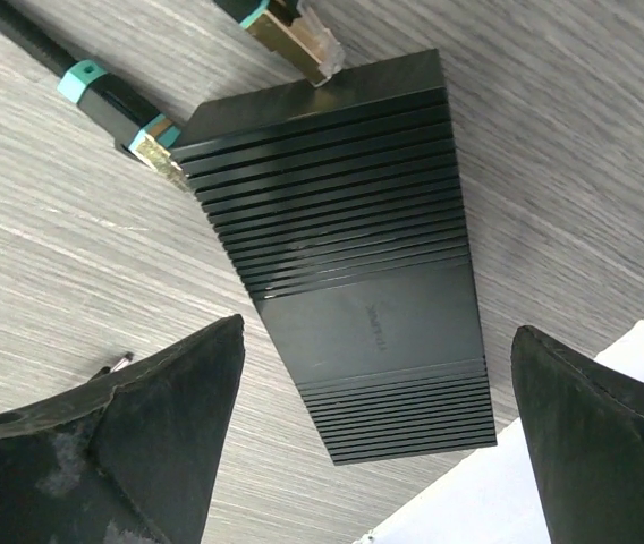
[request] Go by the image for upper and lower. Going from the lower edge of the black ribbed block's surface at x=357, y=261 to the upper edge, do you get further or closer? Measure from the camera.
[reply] closer
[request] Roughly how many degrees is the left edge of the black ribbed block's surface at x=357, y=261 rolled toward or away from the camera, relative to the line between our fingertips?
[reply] 0°
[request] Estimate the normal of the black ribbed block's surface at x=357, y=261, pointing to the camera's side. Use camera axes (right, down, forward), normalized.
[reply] (-0.09, 0.61, -0.79)
